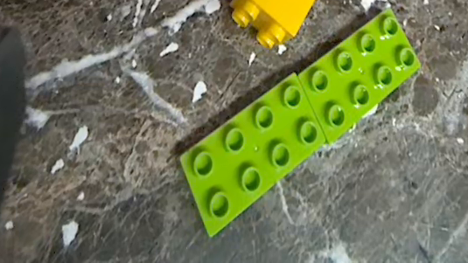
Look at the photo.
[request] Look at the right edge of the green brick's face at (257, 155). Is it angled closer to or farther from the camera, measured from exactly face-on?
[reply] farther from the camera
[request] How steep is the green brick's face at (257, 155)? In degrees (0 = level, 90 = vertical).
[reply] 2°
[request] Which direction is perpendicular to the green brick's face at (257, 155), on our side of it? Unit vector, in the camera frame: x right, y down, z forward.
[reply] (0.21, -0.05, -0.98)
